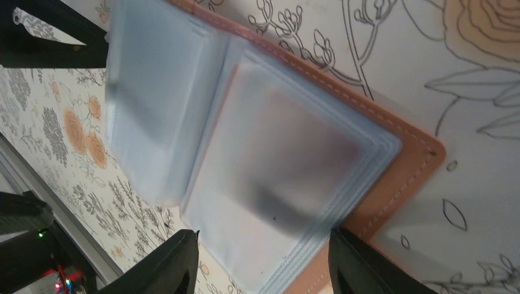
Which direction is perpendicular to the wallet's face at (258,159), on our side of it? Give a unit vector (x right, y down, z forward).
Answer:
x=-0.51, y=0.25, z=-0.82
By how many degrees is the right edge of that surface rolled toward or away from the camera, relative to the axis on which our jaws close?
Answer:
Toward the camera by 29 degrees
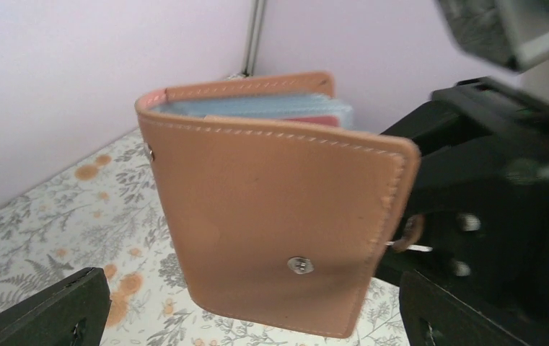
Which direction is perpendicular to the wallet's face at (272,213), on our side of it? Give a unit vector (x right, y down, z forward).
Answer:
x=-0.26, y=0.54, z=-0.80
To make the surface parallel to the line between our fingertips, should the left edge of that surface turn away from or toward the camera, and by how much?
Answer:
Turn it toward the camera by 18 degrees
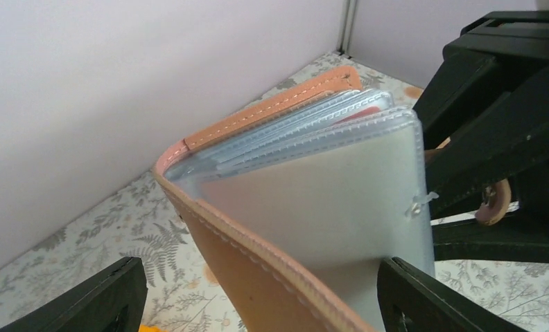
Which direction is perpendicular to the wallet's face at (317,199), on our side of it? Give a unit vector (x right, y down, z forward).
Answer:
x=0.04, y=0.39, z=-0.92
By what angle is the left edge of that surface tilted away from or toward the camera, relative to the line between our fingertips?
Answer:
0 degrees
